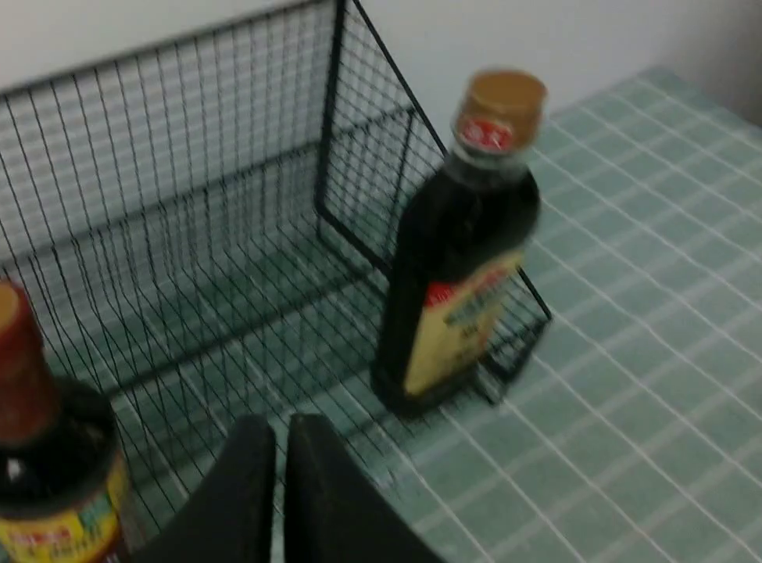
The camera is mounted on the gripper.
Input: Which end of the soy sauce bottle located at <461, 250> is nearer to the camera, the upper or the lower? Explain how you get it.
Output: Ends: lower <413, 419>; upper <514, 70>
Axis, upper to lower (right, down, forward): x=-0.12, y=0.67, z=0.73
Result: upper
